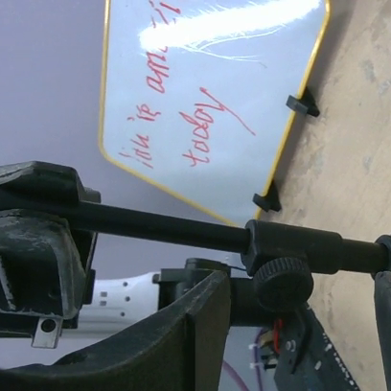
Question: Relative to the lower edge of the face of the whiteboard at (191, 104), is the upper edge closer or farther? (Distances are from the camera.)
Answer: closer

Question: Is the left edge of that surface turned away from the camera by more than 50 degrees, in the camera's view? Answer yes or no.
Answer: no

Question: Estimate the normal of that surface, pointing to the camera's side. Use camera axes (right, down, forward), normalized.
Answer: (-0.51, 0.44, -0.74)

